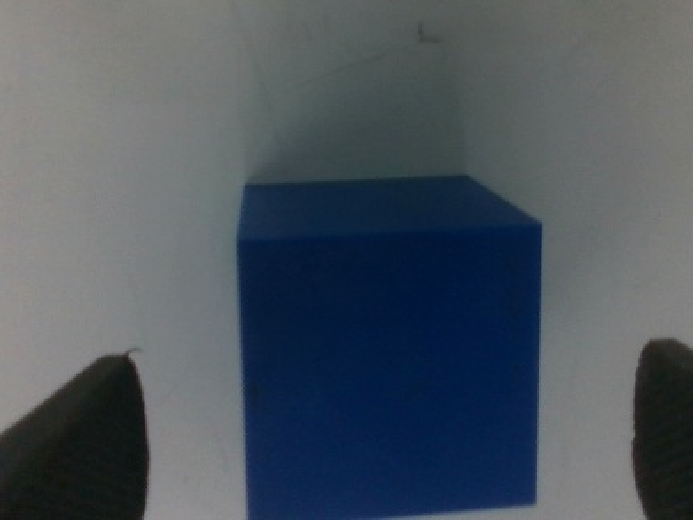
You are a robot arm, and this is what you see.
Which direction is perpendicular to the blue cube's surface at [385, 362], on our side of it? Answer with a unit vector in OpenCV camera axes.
[0.11, 0.24, -0.96]
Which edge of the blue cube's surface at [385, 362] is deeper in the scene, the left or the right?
the right edge
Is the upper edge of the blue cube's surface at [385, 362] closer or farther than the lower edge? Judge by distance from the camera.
closer
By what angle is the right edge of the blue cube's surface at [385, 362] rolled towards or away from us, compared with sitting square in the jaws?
away from us by 8°
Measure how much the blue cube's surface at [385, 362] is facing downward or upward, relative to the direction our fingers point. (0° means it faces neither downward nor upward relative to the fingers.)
upward by 11°
